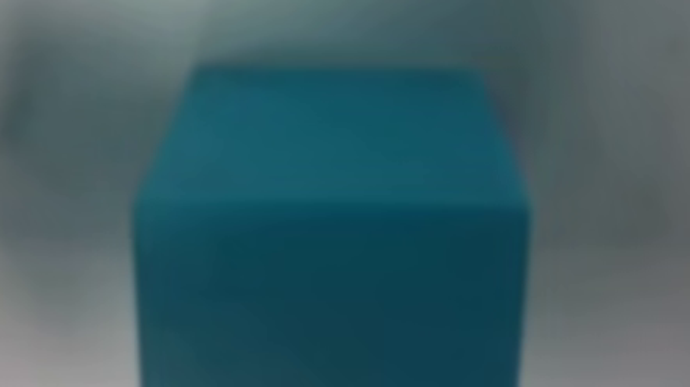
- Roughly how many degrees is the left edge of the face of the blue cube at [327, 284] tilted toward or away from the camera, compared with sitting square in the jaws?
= 2° away from the camera
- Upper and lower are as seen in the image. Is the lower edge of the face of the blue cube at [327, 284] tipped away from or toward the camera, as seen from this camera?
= away from the camera
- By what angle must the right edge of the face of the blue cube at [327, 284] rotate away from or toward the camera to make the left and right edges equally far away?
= turn it 3° toward the camera
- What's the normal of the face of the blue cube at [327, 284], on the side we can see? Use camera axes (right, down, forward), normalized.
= [0.06, 0.37, -0.93]
